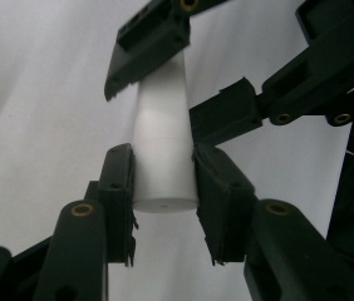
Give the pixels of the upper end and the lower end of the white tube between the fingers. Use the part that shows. (162, 52) and (164, 212)
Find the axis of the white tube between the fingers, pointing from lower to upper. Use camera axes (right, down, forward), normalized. x=-0.03, y=-0.90, z=0.43
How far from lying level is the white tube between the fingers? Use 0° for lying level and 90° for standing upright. 14°.
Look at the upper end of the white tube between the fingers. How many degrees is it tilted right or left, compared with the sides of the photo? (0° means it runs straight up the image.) Left by 1°.
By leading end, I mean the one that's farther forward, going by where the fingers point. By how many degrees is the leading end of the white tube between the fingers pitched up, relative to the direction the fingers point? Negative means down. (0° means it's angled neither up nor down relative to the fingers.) 47
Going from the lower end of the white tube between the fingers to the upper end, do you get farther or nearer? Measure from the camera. Farther.
